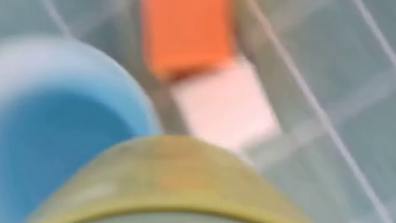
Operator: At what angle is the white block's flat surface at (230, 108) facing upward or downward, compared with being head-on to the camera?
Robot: 4 deg up
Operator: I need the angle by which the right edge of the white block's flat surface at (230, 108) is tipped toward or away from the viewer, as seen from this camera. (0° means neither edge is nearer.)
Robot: 7 deg away
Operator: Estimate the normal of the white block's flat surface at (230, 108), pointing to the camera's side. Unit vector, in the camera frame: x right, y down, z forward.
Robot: x=0.07, y=-0.06, z=-1.00
